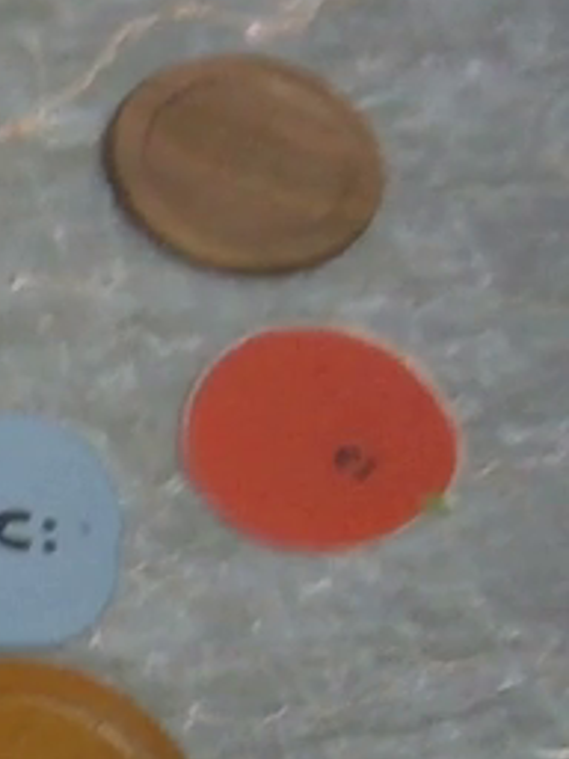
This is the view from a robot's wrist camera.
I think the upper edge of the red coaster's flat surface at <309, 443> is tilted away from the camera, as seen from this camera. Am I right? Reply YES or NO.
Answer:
YES
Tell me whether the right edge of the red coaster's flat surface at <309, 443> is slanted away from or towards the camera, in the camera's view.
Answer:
Away
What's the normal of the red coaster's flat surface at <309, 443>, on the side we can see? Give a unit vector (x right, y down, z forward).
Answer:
[0.49, -0.46, -0.74]
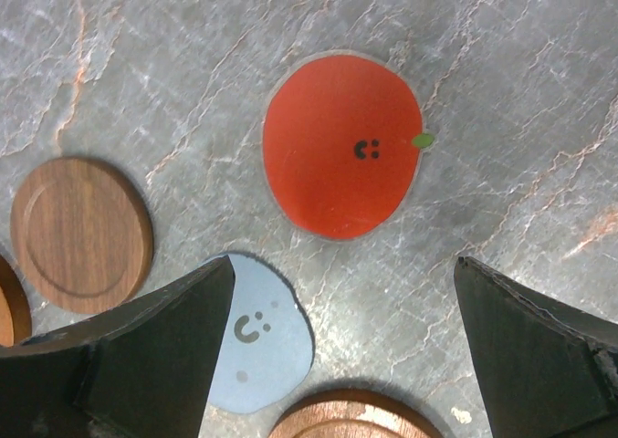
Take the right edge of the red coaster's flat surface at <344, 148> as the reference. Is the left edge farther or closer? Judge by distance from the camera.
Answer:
Farther
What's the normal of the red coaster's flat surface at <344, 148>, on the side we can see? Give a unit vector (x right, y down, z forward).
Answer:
[-0.29, 0.14, -0.95]
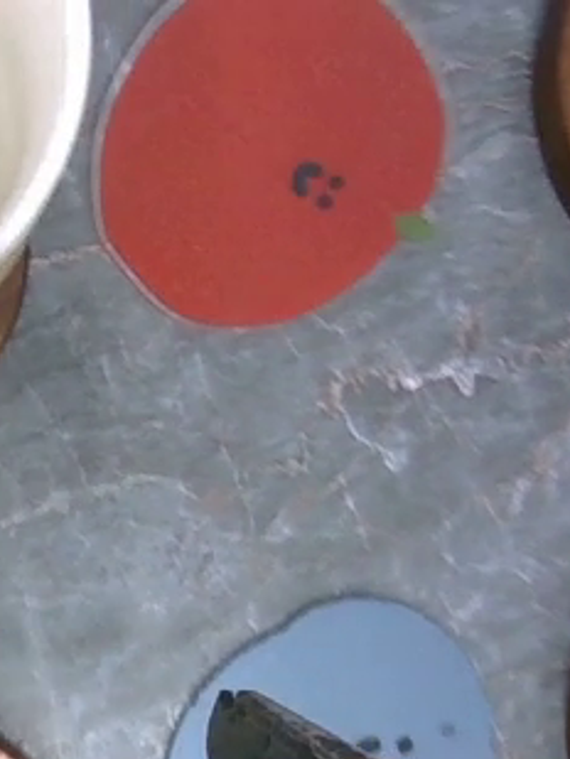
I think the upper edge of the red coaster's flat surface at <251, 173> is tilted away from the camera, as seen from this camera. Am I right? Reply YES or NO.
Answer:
YES
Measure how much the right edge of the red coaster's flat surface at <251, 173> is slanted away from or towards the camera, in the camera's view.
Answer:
Away by 17 degrees
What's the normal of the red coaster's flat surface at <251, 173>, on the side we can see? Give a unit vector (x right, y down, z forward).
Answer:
[0.33, -0.09, -0.94]
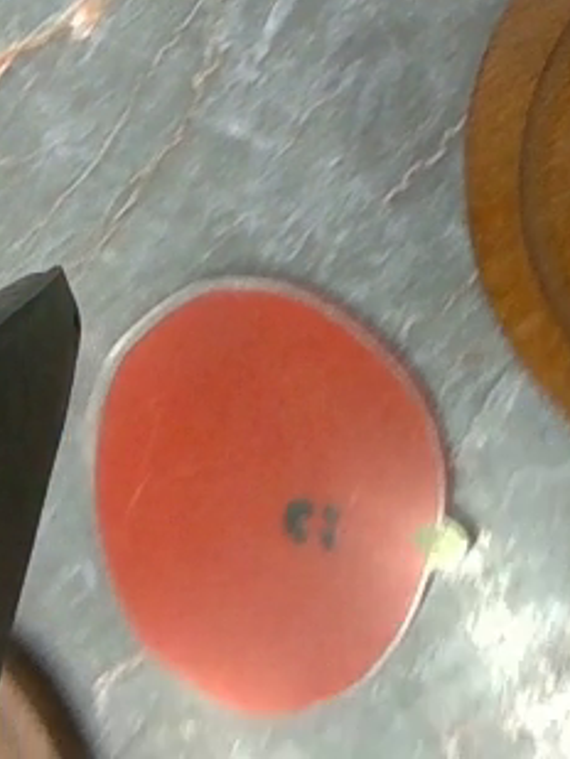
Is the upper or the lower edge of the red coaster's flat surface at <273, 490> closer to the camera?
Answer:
Upper
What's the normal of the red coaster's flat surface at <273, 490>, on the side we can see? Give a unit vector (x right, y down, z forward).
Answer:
[-0.47, 0.21, -0.86]
